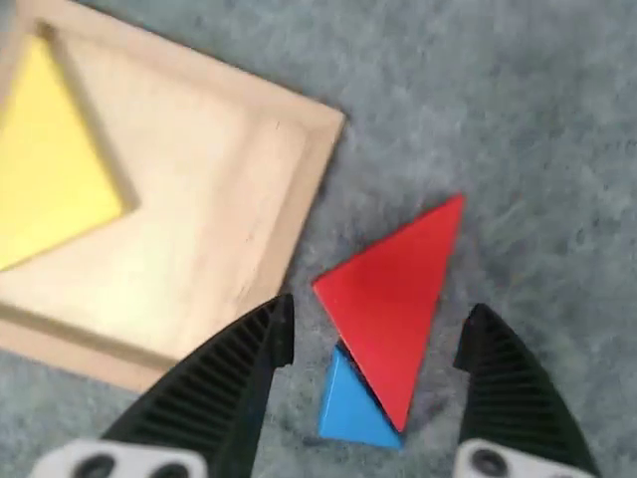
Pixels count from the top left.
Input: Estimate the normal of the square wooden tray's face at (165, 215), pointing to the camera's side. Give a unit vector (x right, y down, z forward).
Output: [0.08, 0.02, -1.00]
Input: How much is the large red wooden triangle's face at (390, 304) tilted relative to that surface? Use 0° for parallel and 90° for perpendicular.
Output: 1 deg.
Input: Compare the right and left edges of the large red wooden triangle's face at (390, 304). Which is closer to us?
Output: Left.
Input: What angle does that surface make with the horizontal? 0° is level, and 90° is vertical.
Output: 1 deg.
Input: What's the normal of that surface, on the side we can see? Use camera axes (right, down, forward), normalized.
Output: [0.08, 0.04, -1.00]
